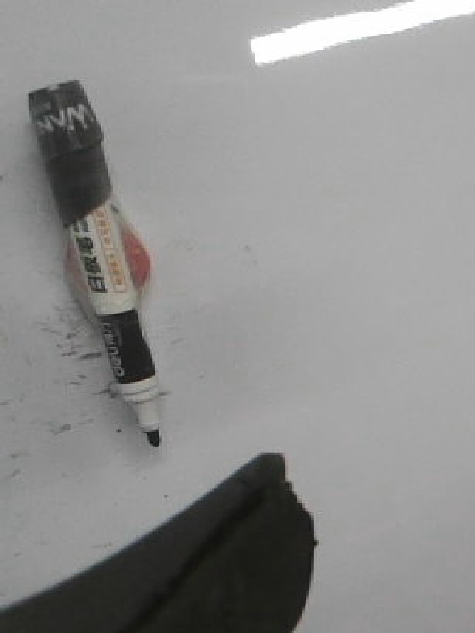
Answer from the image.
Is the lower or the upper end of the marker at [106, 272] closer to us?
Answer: Upper.
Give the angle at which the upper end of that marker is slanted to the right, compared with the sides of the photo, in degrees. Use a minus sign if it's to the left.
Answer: -15
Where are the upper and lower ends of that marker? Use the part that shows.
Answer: [54, 83] and [154, 447]
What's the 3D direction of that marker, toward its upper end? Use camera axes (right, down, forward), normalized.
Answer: x=-0.19, y=-0.95, z=-0.26
